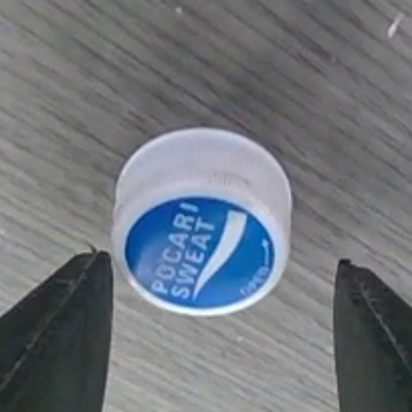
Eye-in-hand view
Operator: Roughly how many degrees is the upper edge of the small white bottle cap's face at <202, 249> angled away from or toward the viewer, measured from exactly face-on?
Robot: Toward by 30°.
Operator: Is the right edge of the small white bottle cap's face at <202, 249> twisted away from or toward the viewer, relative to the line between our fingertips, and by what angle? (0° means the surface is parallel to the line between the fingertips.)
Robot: Away by 3°.
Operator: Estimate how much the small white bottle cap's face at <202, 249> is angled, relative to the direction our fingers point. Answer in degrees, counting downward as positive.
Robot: -24
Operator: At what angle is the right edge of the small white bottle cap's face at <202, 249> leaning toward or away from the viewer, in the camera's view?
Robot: Away by 1°.
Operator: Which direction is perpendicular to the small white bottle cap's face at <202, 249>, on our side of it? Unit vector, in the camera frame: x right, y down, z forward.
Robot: [0.01, 0.46, -0.89]
